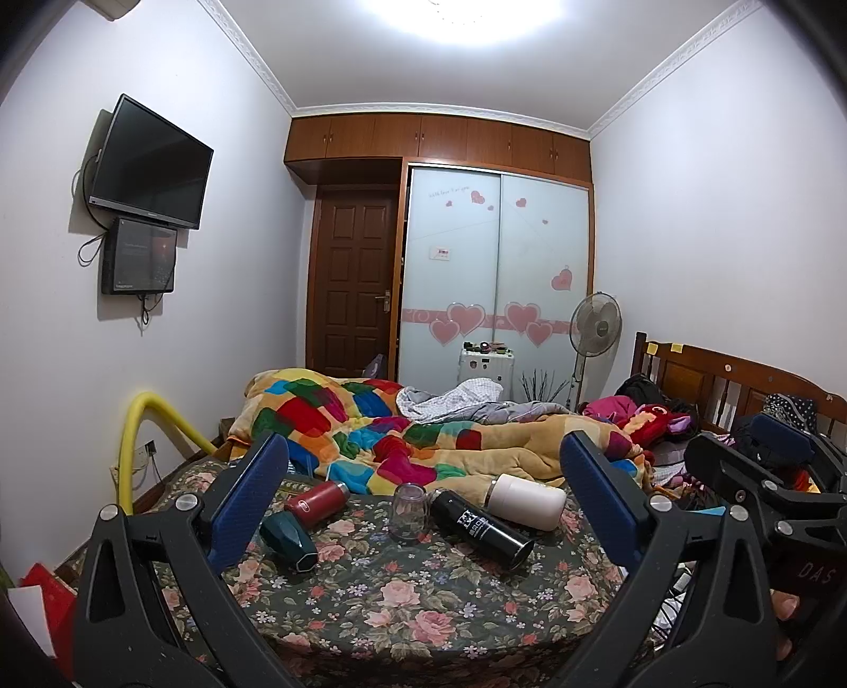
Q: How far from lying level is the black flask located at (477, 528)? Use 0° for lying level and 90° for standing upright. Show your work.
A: Ends: left (429, 495); right (526, 559)
Axis, right to left (right, down, forward): [-0.63, -0.18, 0.75]
Up: [0.05, -0.98, -0.21]
Result: 1°
